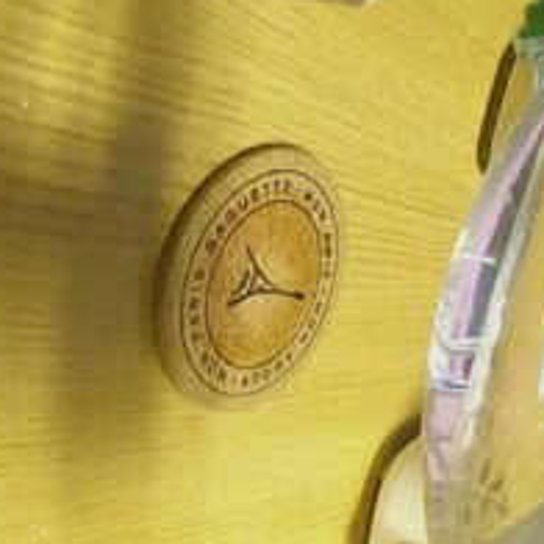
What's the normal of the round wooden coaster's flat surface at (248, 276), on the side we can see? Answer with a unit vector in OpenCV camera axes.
[0.77, 0.17, -0.61]
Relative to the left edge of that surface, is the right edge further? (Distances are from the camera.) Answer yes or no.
Yes.
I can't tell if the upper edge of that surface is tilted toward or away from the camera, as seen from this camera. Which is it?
Toward.
